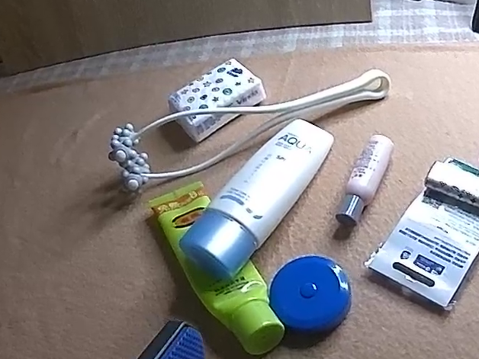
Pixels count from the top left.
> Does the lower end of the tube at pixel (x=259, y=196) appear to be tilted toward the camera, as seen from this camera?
Yes
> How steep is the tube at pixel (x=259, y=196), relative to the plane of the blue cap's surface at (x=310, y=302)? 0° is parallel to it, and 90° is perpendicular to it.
11°
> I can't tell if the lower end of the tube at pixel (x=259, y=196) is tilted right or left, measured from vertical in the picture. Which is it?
Left
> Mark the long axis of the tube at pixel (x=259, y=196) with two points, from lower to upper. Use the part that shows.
(x=201, y=269) and (x=319, y=124)
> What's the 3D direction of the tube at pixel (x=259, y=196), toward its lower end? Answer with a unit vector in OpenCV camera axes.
(-0.56, 0.63, -0.54)
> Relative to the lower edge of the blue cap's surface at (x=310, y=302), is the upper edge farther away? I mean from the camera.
Yes
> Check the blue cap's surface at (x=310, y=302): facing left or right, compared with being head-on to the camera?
Left
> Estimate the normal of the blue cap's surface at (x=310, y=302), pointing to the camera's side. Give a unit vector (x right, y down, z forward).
(-0.31, -0.61, -0.73)
